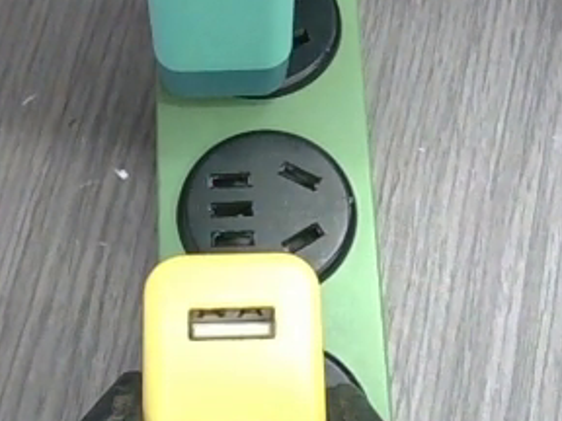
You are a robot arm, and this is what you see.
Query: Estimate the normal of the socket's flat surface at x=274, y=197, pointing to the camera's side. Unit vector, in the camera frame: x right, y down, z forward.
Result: (0.01, -0.32, -0.95)
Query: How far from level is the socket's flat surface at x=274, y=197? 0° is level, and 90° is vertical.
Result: 3°
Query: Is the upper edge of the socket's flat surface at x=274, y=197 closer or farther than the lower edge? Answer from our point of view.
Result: farther
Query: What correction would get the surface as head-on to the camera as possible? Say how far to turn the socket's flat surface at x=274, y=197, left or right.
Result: 0°
